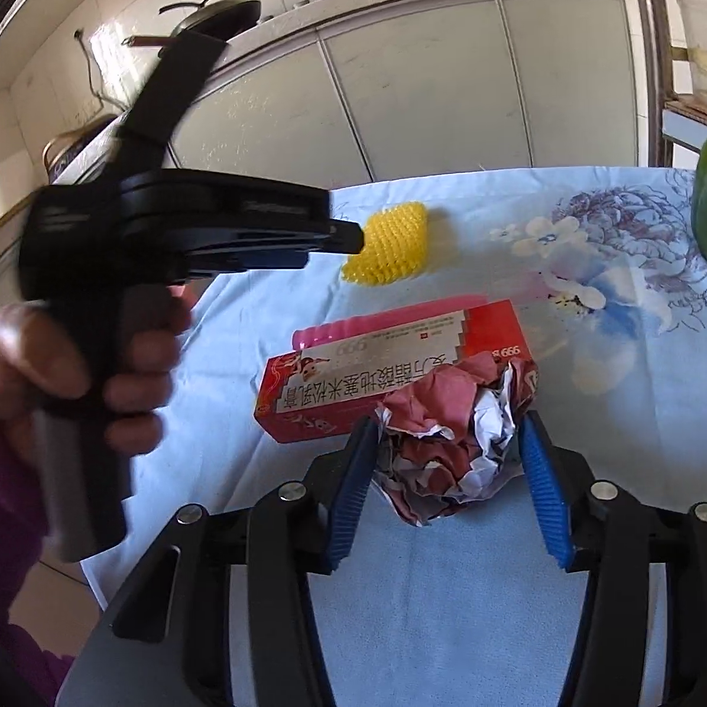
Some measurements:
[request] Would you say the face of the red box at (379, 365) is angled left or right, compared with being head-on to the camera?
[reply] Left
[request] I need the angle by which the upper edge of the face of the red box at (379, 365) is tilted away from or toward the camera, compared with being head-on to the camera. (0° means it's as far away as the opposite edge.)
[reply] 41 deg away
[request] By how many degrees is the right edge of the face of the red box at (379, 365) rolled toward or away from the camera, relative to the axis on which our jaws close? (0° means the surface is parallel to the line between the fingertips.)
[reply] 13 deg toward
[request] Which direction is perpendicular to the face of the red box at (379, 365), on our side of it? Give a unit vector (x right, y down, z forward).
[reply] x=-0.39, y=-0.64, z=-0.66
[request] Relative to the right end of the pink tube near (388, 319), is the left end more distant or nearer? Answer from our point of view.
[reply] More distant
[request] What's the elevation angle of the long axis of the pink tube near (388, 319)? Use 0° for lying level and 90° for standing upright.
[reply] 1 deg
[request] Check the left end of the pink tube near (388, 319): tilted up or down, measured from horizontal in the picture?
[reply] Down
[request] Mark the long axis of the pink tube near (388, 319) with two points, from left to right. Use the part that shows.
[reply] (291, 341) and (487, 297)
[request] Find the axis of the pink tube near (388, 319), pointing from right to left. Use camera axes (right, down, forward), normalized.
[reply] x=-0.91, y=0.19, z=0.36
